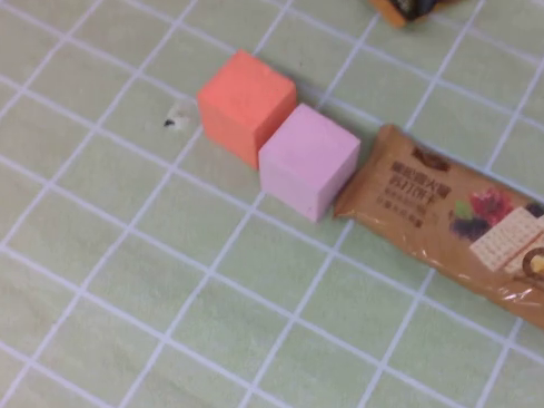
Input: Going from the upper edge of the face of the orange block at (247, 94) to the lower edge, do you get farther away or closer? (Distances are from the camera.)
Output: closer
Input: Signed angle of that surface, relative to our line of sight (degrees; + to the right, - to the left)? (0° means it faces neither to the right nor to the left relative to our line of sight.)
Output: -6
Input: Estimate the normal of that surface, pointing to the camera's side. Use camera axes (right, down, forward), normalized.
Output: [-0.06, -0.44, -0.90]
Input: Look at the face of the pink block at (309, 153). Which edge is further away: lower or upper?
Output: the upper edge
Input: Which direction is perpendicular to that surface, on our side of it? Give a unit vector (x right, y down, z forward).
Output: [-0.03, -0.47, -0.88]
